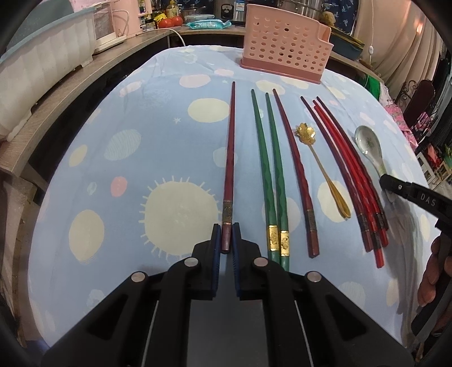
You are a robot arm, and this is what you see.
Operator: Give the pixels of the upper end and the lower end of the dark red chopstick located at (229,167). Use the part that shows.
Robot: (233,81) and (225,254)
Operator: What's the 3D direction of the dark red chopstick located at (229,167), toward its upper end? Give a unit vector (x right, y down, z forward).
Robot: (0.05, -0.85, 0.52)
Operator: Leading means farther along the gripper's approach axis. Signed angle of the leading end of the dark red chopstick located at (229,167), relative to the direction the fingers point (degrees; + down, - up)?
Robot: -43
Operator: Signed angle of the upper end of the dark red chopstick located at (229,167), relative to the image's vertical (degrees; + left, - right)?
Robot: -3
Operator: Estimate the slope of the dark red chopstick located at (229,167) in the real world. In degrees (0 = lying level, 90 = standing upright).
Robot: 0 degrees
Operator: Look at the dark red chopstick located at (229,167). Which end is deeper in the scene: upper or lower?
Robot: upper
